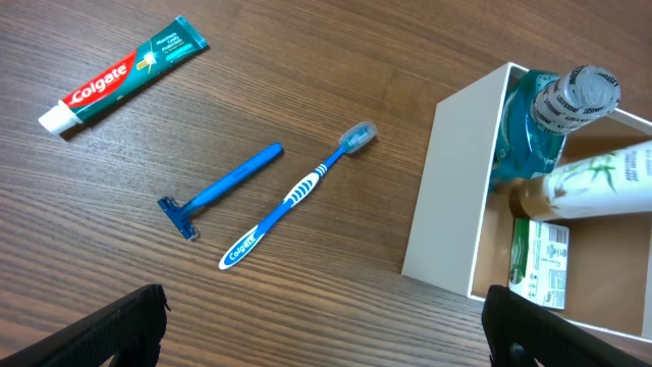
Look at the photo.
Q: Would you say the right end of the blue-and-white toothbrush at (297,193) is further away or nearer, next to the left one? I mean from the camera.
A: Further away.
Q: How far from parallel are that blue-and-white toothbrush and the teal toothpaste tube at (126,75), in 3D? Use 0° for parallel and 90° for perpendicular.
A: 5 degrees.
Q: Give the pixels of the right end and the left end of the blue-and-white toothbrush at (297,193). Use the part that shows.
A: (371,121) and (221,269)
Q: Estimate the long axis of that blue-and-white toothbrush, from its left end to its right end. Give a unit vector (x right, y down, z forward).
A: (0.68, -0.69, 0.25)
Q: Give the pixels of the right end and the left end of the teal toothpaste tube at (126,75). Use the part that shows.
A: (196,27) and (47,129)
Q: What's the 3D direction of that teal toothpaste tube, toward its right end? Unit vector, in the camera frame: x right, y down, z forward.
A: (0.66, -0.68, 0.32)
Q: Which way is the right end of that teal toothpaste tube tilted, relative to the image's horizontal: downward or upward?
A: Up.
